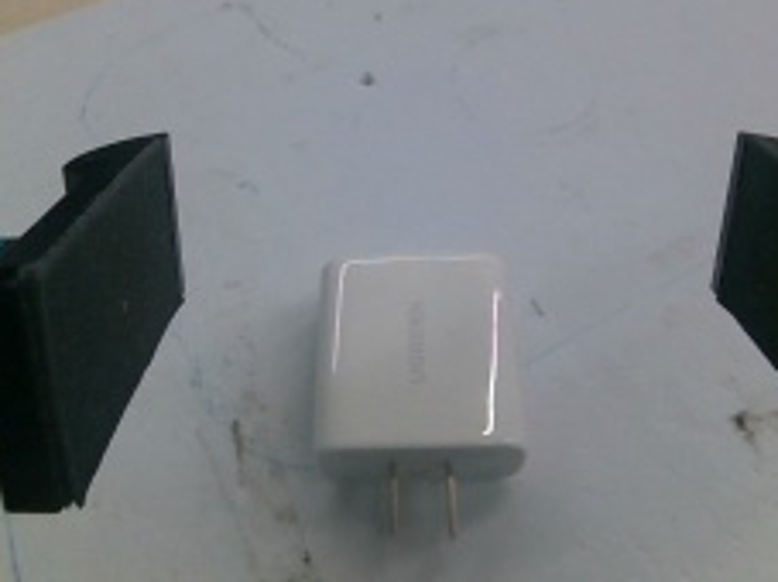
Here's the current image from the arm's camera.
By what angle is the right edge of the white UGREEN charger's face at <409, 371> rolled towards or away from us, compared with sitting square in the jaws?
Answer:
3 deg towards
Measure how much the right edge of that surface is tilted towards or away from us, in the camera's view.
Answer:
2 deg towards
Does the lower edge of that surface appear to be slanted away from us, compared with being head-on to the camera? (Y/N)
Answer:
N
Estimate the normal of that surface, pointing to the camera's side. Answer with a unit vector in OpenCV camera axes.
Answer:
[-0.05, -0.52, -0.86]
